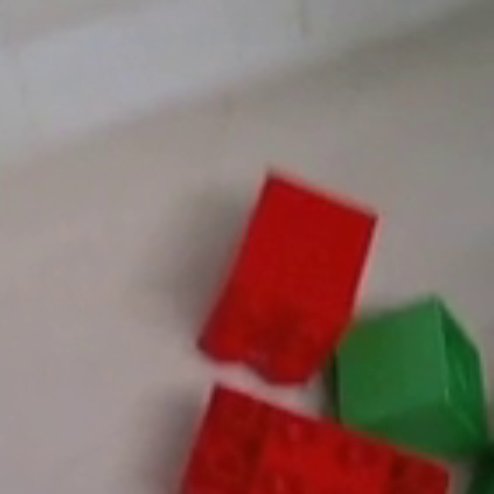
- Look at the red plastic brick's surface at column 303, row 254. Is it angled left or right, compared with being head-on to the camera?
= right
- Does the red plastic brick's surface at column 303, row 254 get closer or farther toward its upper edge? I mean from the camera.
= farther
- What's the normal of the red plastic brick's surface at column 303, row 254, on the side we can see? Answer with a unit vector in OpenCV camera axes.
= x=0.28, y=-0.57, z=-0.78
